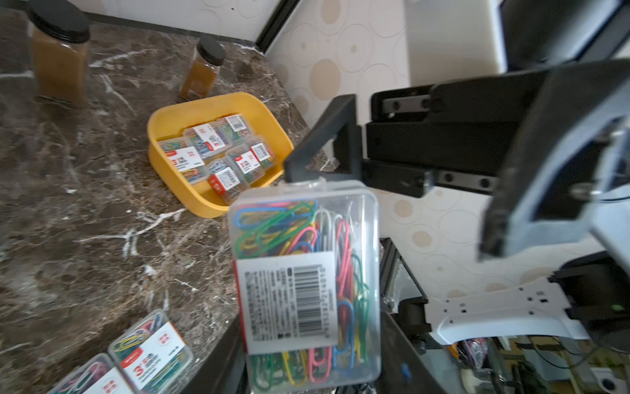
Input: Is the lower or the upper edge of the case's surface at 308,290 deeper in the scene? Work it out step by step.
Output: Normal (right, down, forward): (0.05, 0.09, -0.99)
Result: the lower edge
